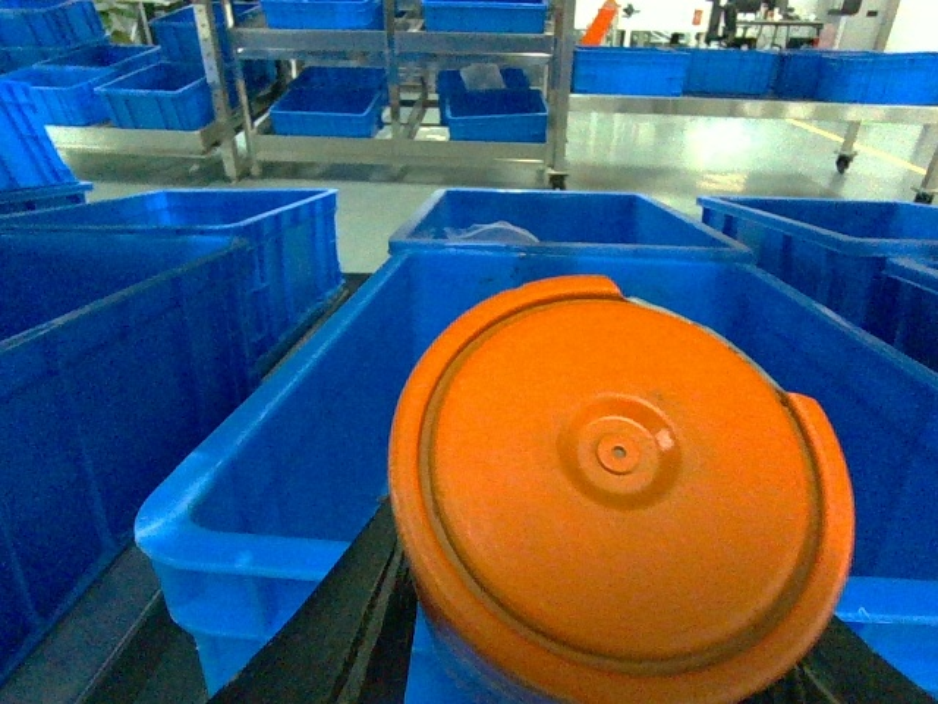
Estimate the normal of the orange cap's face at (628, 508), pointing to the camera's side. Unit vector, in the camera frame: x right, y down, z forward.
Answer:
[-0.02, -0.30, -0.95]
